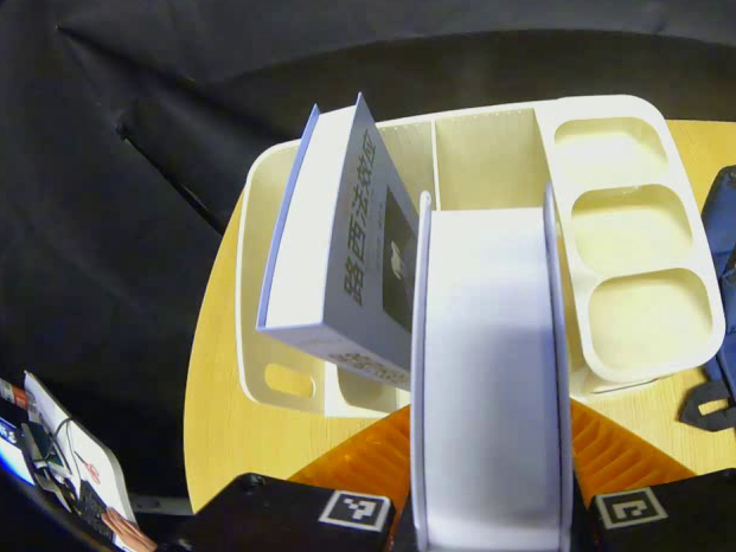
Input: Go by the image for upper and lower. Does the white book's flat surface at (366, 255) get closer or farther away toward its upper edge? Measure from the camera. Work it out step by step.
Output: Normal (right, down, forward): (0.91, -0.16, -0.39)
Result: farther away
